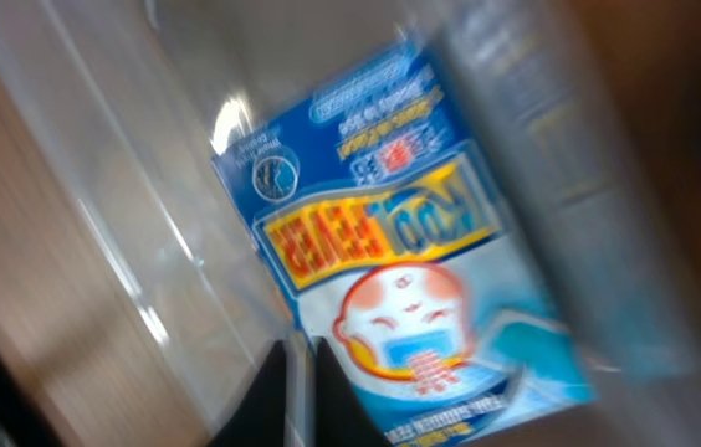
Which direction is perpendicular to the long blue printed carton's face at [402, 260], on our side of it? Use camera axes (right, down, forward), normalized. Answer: x=-0.08, y=0.18, z=-0.98
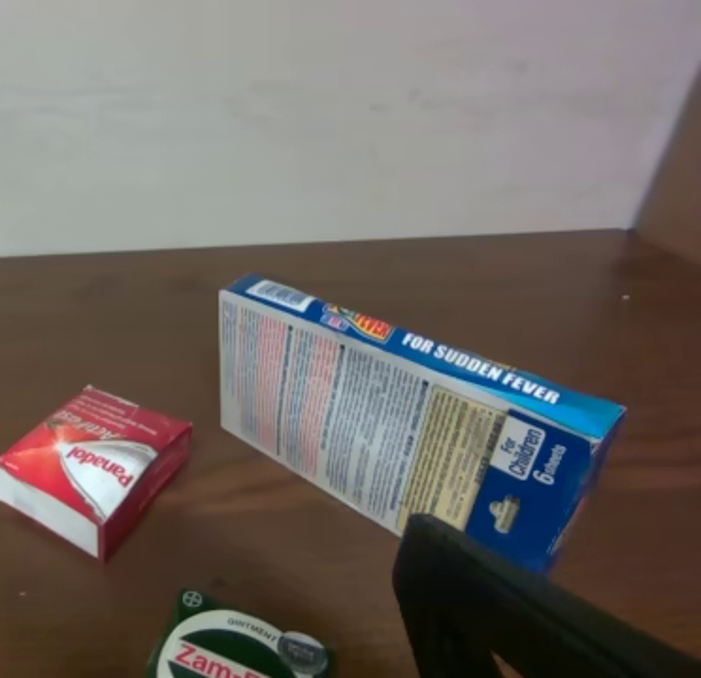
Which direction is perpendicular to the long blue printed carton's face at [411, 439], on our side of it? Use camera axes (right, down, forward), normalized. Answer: x=-0.53, y=0.42, z=-0.74
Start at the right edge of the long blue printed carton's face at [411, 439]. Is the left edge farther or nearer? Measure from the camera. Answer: Farther
